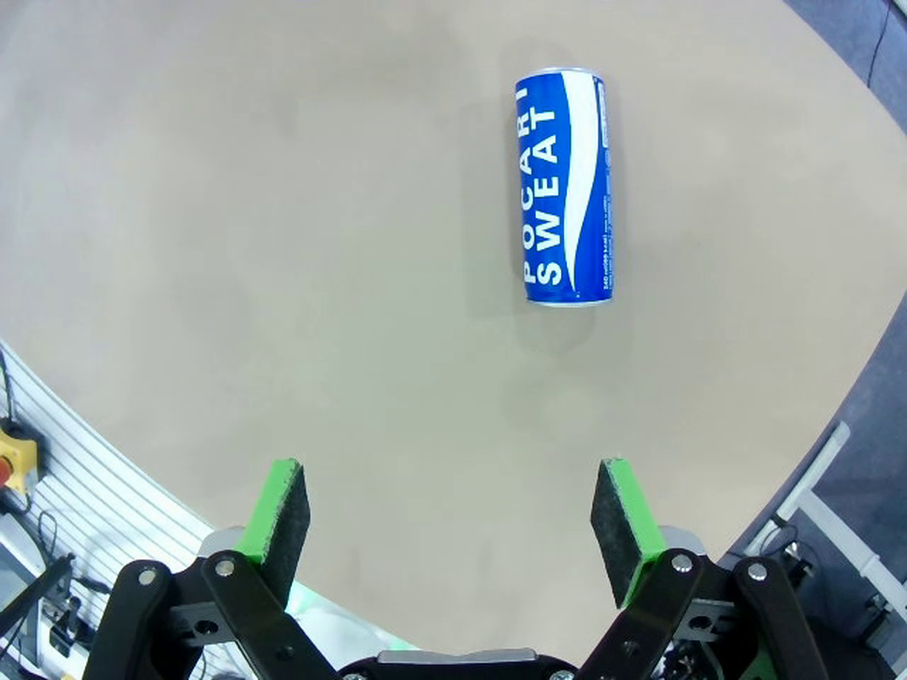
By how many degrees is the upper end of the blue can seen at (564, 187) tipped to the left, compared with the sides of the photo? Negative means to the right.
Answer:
2
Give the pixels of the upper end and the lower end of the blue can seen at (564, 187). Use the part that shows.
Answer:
(558, 69) and (566, 306)
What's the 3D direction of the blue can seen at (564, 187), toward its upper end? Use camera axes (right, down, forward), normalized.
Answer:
x=-0.04, y=-0.98, z=-0.20
